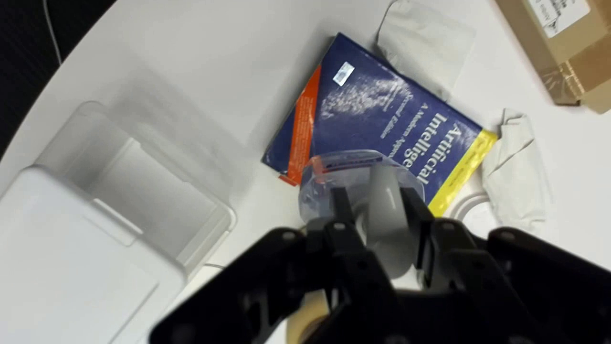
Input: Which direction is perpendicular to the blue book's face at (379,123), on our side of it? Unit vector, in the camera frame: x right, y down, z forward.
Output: [0.03, 0.20, -0.98]
